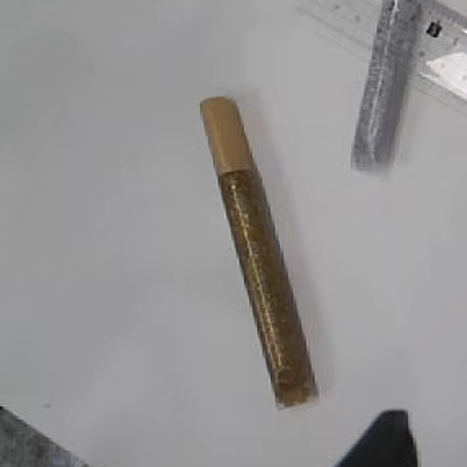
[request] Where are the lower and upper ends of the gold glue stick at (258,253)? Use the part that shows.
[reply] (299,403) and (215,98)
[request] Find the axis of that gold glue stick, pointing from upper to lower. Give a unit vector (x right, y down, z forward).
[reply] [0.24, 0.95, -0.20]
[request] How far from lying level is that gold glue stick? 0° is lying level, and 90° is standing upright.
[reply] 0 degrees
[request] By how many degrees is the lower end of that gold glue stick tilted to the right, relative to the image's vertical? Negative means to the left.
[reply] 15
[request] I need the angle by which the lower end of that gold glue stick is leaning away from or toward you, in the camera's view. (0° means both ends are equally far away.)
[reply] toward me by 10 degrees
